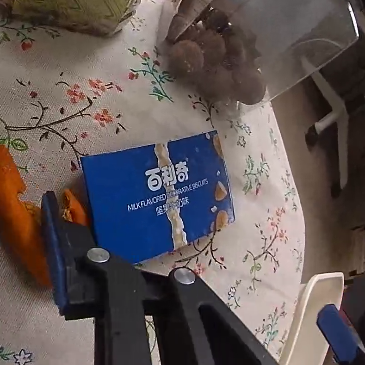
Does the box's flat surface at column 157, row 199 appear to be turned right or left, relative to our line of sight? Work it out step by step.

Normal (right, down, forward): (0.63, -0.11, -0.77)
Result: Right.

